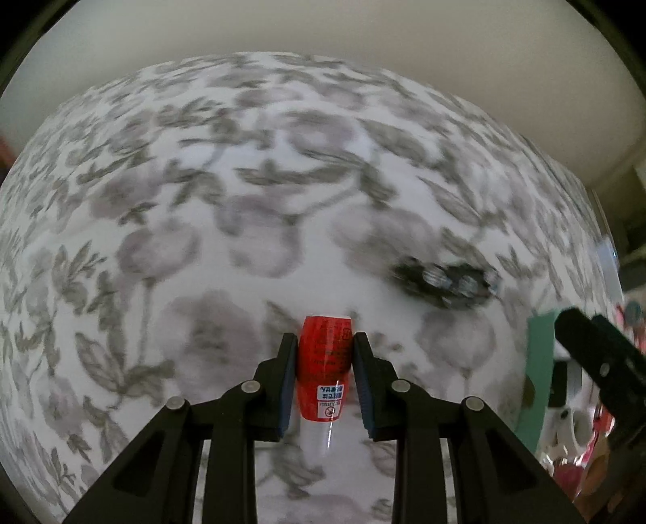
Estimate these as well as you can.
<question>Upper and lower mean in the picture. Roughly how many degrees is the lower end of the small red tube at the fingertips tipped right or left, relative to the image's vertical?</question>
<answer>left by 4°</answer>
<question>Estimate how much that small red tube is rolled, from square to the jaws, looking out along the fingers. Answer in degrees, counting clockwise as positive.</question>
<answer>4</answer>
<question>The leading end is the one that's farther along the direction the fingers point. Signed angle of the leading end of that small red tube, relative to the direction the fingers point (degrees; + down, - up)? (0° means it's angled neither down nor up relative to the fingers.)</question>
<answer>-62</answer>
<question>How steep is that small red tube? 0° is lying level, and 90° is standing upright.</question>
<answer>5°</answer>
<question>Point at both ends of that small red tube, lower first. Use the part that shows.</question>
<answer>(x=319, y=421) and (x=327, y=316)</answer>
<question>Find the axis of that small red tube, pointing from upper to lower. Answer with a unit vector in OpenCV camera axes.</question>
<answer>(-0.07, 0.96, -0.28)</answer>
